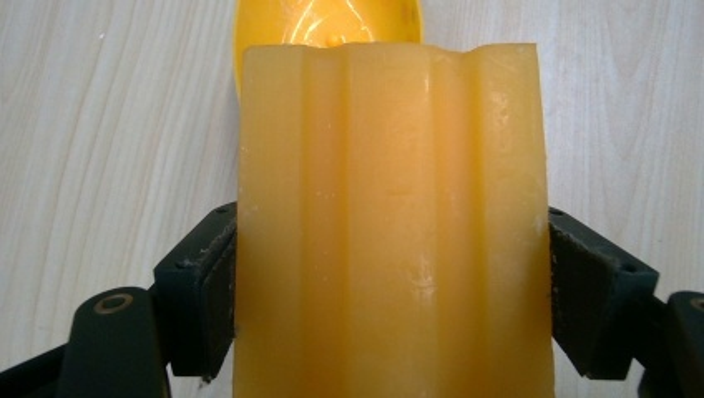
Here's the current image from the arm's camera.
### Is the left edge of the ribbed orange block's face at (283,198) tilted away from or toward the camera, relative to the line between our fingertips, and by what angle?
away by 1°

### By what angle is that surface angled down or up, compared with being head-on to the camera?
up by 4°

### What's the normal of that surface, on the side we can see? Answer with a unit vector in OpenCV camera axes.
(-0.01, -0.07, -1.00)

